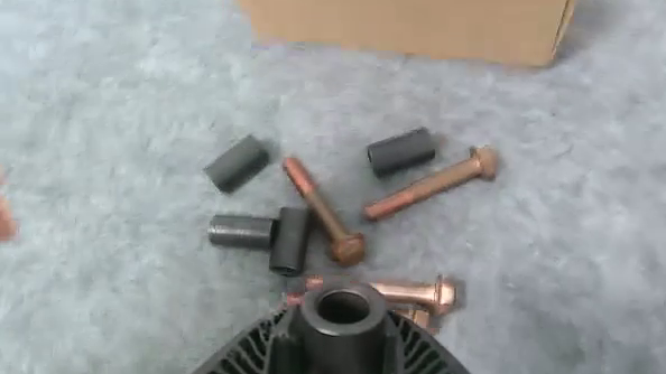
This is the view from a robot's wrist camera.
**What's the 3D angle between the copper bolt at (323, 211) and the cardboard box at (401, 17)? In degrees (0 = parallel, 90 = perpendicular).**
44 degrees

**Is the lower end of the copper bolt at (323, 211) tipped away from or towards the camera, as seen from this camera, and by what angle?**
towards the camera by 35 degrees

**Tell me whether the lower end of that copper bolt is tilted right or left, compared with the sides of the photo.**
right

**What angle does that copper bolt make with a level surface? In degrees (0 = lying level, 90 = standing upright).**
7 degrees

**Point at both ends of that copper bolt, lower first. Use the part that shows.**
(358, 262) and (287, 158)

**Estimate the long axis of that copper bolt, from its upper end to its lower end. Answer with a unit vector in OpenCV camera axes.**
(0.47, 0.66, -0.58)

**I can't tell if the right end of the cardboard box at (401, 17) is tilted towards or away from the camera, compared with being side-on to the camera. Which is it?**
towards the camera

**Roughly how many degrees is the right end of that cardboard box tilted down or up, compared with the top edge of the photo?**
down by 4 degrees

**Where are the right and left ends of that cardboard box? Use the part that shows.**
(575, 29) and (229, 5)

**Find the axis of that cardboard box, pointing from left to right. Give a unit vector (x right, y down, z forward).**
(0.94, 0.14, -0.32)

